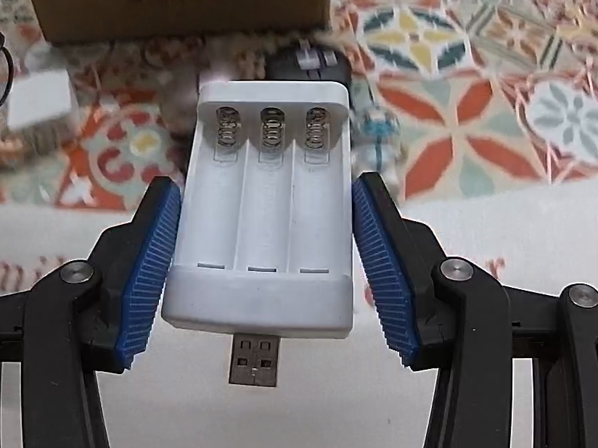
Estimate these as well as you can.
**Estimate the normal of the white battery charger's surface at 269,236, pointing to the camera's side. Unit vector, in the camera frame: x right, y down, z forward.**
(0.00, -0.49, -0.87)

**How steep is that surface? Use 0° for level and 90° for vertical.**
3 degrees.

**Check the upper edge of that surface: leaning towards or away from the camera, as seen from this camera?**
Away from the camera.

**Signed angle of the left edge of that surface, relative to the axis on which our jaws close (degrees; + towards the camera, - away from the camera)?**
-4

